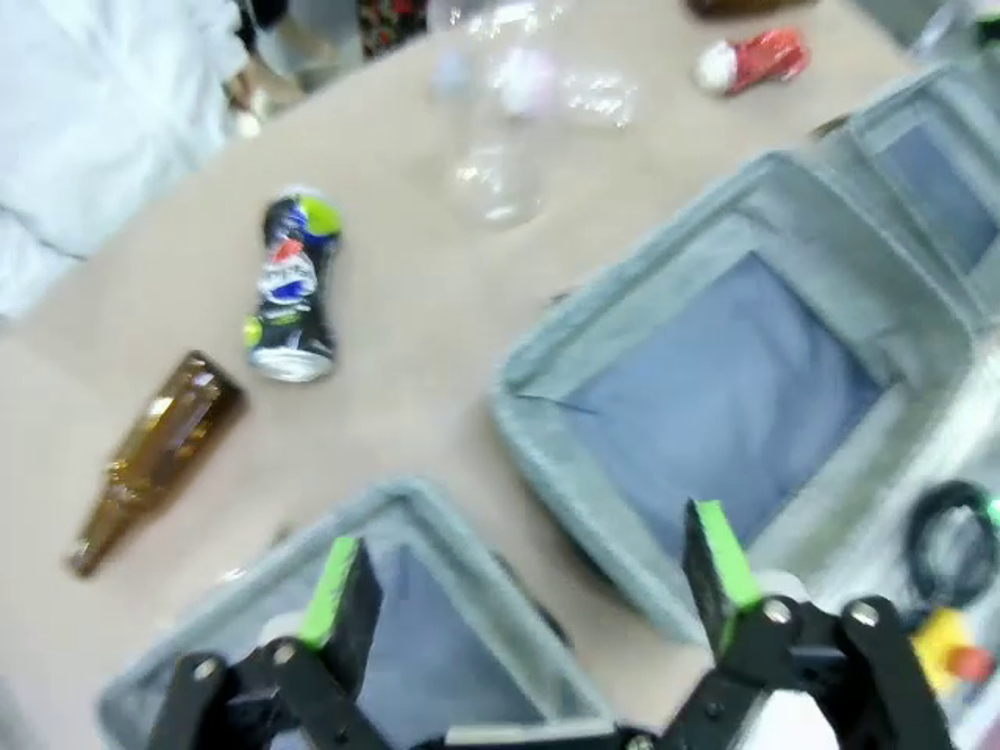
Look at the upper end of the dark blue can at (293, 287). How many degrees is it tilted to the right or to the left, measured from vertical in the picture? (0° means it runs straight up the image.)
6 deg to the right

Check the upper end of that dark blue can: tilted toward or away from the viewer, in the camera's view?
away from the viewer

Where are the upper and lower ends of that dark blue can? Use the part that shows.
(306, 192) and (285, 382)

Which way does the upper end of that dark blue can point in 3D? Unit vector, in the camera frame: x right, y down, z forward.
x=-0.04, y=-0.95, z=0.30

